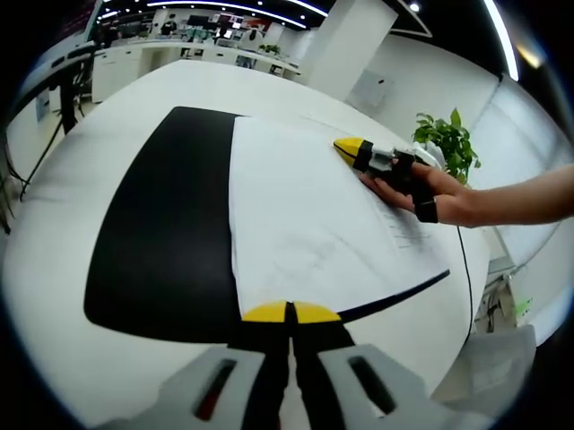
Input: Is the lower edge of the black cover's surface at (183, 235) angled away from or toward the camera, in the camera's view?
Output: toward
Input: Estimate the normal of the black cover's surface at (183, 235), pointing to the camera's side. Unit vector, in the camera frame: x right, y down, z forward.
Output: [0.37, -0.61, -0.69]
